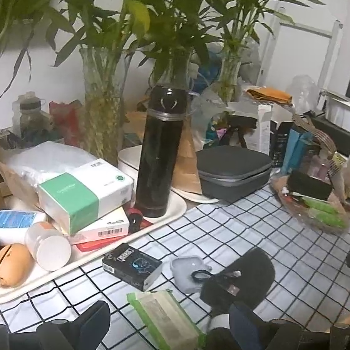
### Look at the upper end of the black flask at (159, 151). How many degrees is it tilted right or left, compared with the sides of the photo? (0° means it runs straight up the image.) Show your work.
Ends: upper (169, 86); lower (149, 217)
Result: 9 deg right

